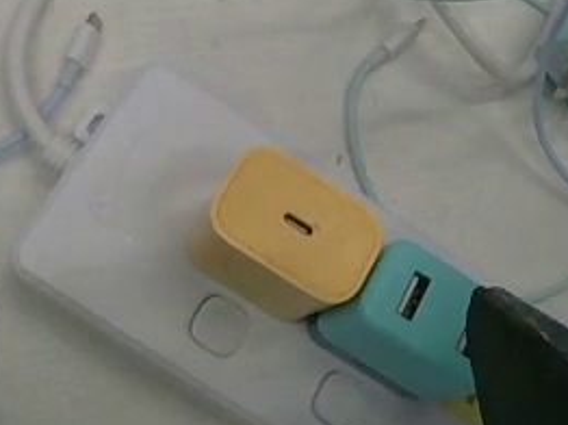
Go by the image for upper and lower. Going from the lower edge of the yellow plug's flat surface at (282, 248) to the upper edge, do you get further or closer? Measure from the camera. Further
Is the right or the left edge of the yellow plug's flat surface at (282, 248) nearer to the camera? The left edge
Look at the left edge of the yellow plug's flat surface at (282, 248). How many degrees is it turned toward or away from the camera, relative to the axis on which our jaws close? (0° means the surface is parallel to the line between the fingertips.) Toward the camera by 13°
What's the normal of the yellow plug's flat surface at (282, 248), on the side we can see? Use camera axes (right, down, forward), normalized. x=0.24, y=-0.22, z=-0.94
